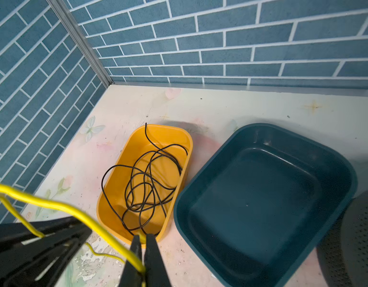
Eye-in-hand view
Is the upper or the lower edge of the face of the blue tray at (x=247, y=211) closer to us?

lower

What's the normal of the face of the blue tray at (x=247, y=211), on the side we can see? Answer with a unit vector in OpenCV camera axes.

x=-0.19, y=-0.53, z=-0.83

